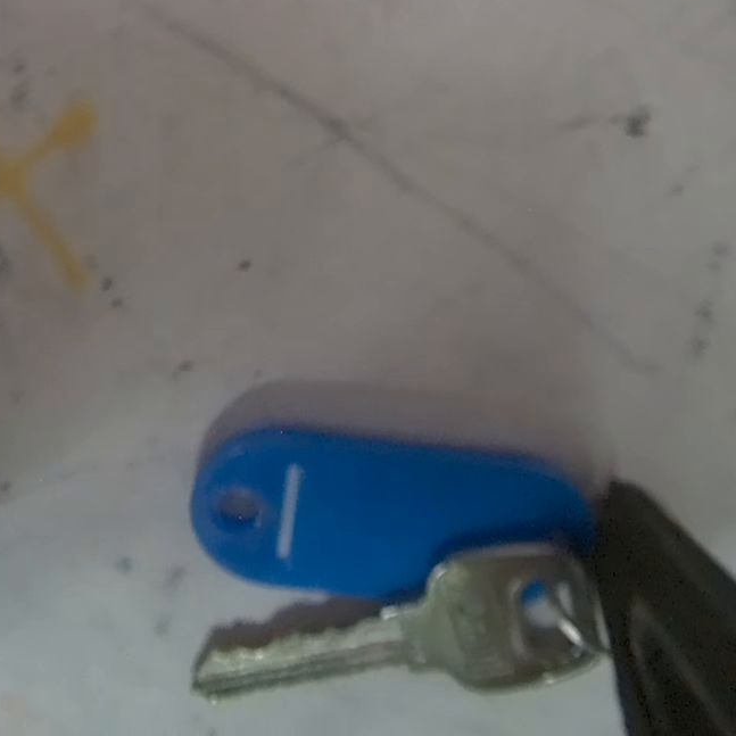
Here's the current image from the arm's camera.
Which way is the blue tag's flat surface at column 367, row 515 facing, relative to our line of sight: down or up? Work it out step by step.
Normal (right, down, forward): [0.09, 0.50, -0.86]
Result: down
